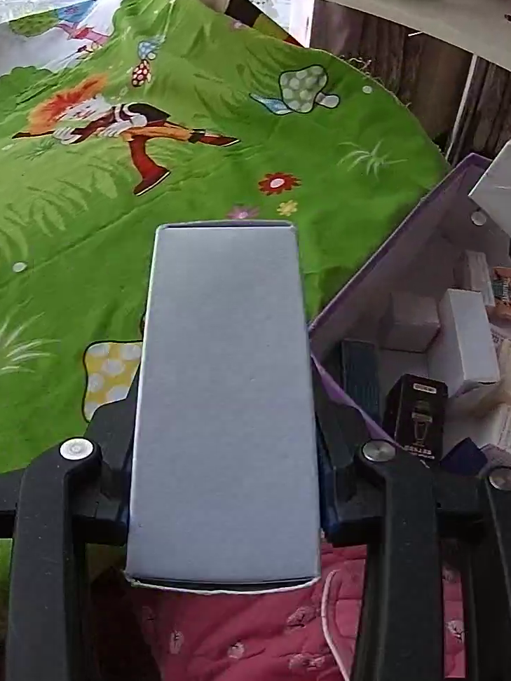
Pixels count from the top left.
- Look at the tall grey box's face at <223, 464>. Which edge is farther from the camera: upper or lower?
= the upper edge
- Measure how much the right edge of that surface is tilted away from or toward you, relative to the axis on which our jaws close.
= toward me by 2 degrees
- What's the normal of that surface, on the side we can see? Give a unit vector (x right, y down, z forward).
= [0.05, -0.43, -0.90]
